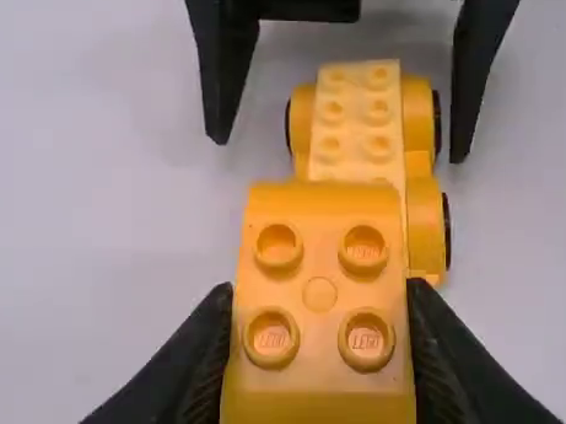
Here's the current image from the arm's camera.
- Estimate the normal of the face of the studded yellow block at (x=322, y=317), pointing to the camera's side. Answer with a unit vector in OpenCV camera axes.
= x=-0.11, y=-0.39, z=-0.91
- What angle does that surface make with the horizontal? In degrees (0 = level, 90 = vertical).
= 8 deg
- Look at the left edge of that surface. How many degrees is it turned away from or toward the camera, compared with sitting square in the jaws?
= Away by 2 deg
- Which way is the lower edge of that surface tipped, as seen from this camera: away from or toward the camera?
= Toward
